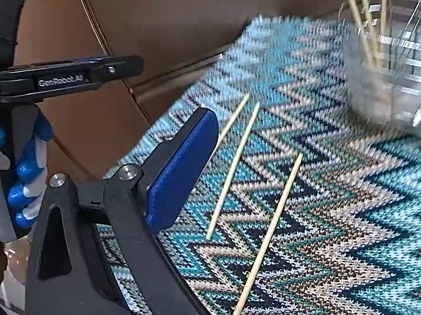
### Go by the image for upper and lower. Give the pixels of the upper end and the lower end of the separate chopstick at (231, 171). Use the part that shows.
(259, 102) and (207, 239)

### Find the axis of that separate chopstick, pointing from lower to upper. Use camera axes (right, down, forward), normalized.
x=0.40, y=-0.84, z=0.38

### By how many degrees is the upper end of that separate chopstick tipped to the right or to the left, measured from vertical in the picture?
to the right by 21 degrees

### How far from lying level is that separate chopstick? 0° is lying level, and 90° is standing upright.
0 degrees

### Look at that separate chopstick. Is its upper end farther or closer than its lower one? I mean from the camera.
farther

